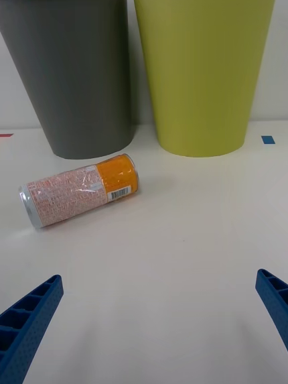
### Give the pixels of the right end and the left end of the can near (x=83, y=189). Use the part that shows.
(x=136, y=170) and (x=26, y=211)

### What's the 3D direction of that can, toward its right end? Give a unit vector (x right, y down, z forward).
(0.87, -0.36, 0.34)

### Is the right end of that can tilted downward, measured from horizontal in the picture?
No.

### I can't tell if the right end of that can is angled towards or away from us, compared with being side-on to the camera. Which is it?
Away.

